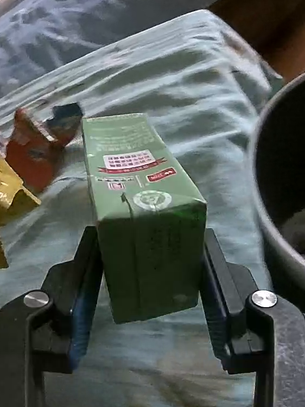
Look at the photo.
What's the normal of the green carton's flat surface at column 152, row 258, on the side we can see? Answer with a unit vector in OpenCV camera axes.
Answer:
(0.13, 0.49, -0.86)
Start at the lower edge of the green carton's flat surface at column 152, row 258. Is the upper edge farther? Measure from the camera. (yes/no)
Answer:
No.
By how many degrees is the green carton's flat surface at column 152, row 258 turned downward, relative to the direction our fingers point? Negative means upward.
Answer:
6
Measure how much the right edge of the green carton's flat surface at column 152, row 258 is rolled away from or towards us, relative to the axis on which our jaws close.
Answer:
7° away.
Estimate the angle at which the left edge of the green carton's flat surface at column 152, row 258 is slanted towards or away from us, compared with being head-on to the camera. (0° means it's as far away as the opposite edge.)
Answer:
10° towards.
